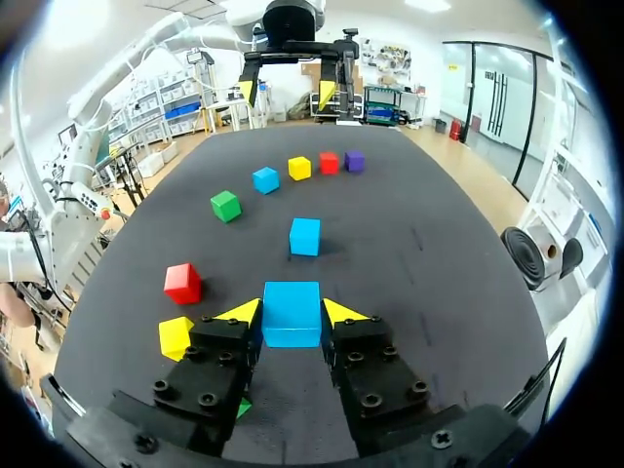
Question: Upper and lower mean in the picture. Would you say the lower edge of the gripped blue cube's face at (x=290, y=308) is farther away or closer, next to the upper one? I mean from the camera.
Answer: Closer

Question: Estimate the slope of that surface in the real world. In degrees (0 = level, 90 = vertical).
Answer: 5°

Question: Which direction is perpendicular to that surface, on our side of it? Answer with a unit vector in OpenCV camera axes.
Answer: (0.02, -0.77, -0.64)

